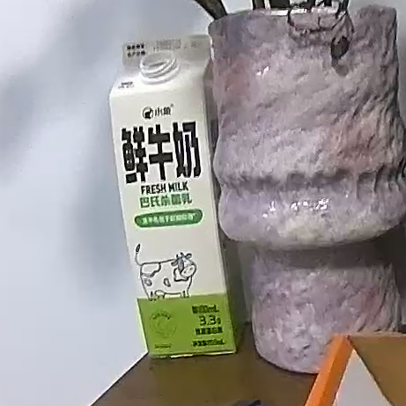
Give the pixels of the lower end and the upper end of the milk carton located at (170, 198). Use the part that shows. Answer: (190, 358) and (162, 38)
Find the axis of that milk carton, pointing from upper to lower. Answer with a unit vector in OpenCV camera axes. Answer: x=0.09, y=0.98, z=0.18
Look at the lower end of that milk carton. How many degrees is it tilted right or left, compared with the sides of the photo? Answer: 5° right.
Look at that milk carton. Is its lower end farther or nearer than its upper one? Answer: Farther.
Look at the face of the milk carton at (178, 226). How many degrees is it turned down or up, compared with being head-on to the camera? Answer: 14° down.
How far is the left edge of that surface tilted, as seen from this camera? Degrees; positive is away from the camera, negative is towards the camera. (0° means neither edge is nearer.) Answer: 15
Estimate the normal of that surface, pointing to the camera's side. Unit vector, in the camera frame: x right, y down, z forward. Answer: x=-0.21, y=0.20, z=-0.96
